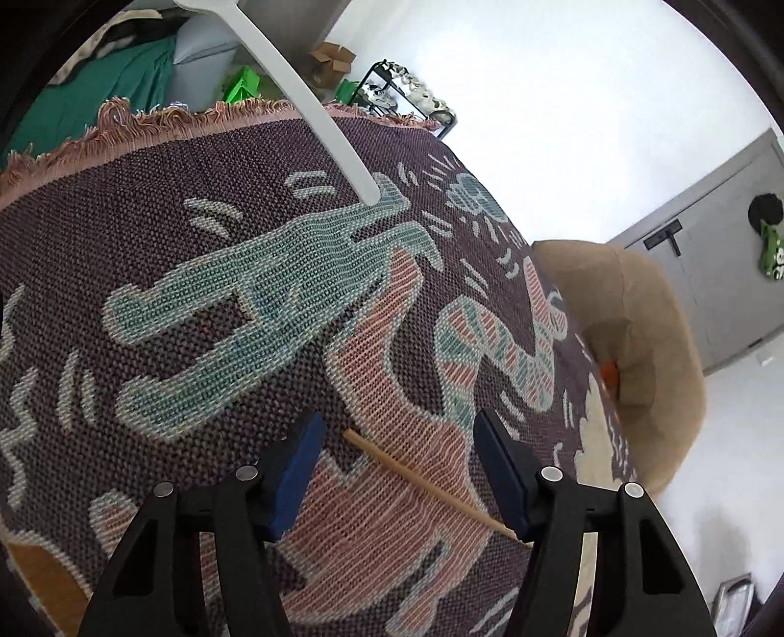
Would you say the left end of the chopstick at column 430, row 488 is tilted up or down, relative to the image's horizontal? up
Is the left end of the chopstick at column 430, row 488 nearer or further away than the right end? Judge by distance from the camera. nearer
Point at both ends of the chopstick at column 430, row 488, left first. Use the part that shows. column 345, row 431 and column 520, row 537
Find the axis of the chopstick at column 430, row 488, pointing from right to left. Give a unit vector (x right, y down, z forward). x=-0.74, y=-0.66, z=-0.15
